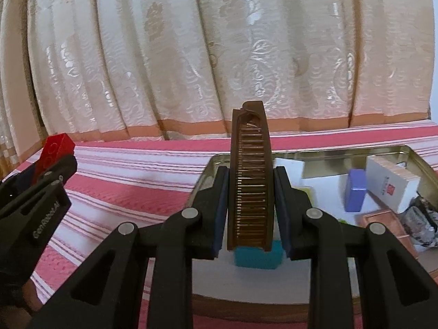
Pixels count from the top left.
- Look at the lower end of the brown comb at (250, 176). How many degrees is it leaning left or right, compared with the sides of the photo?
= 1° right
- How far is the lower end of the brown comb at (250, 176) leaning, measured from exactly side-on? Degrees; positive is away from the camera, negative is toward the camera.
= -29
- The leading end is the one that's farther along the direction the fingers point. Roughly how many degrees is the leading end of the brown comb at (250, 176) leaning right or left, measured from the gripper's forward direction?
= 0°
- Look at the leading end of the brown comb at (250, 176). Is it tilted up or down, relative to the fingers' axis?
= up
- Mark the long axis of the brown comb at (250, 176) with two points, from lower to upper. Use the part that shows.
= (251, 251) and (250, 101)
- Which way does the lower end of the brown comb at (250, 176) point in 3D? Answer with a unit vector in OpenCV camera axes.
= [-0.08, 0.88, -0.47]
